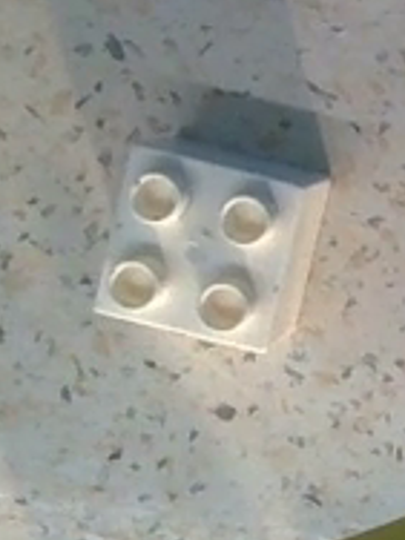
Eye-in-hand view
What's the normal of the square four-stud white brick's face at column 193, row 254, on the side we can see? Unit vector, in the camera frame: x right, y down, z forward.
[-0.33, 0.15, -0.93]
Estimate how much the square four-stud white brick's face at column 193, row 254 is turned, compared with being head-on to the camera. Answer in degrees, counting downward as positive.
8
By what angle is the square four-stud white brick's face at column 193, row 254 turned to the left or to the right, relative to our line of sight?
Left by 20°
